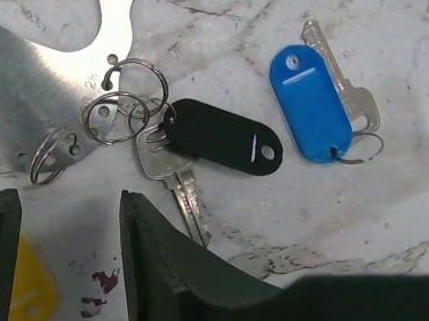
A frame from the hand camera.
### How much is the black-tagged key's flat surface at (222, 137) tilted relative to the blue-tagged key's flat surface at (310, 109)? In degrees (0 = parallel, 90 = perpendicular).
11 degrees.

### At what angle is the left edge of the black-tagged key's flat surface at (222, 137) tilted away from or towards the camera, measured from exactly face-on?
25 degrees towards.

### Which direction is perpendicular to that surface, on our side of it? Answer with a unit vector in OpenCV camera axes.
(0.41, -0.06, -0.91)

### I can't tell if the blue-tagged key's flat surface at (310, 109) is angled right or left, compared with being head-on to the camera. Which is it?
Right.

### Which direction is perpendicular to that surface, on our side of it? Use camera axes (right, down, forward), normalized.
(0.26, 0.06, -0.96)

